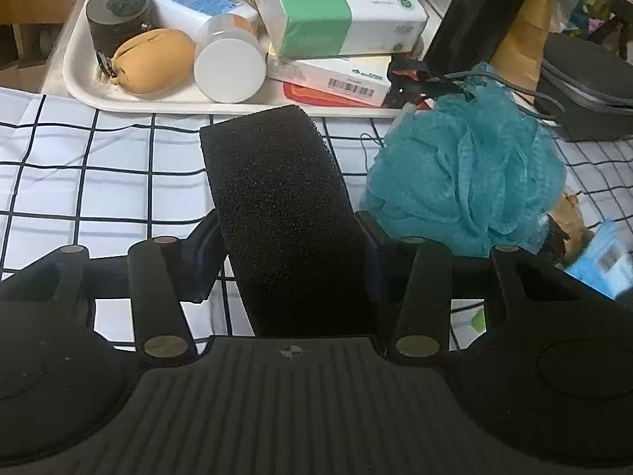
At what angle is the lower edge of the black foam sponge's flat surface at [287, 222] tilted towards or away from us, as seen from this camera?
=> Towards by 22 degrees
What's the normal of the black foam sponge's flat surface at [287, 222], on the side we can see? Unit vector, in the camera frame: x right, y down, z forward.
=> [0.04, -0.33, -0.94]
